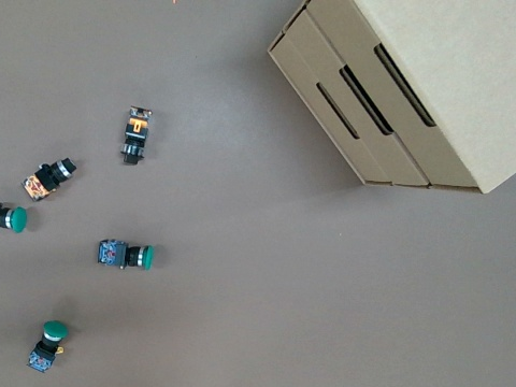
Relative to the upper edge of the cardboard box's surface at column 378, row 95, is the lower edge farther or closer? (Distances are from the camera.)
farther
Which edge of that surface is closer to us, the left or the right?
right
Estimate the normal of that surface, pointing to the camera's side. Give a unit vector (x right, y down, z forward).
[-0.77, 0.63, -0.12]
